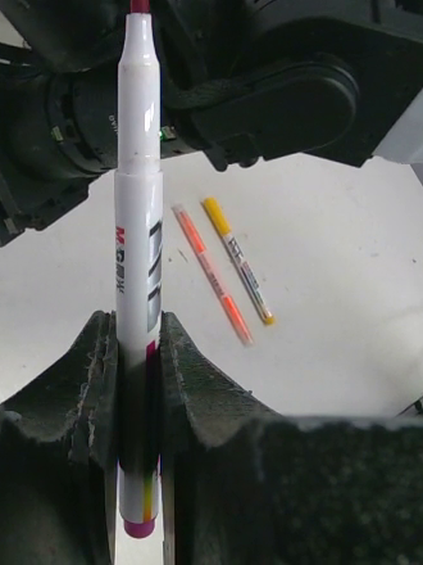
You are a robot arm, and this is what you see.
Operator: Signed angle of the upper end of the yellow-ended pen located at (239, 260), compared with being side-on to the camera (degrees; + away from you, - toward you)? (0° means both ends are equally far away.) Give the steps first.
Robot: Ends: upper (207, 198); lower (271, 324)
Axis, lower to upper (right, down, forward): [-0.43, -0.90, 0.09]
Result: 6
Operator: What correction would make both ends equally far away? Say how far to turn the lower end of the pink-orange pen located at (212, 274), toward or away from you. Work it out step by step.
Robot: Ends: lower (249, 345); upper (176, 204)
Axis, upper to lower (right, down, forward): [0.46, 0.89, -0.09]
Result: turn it away from me by 6 degrees
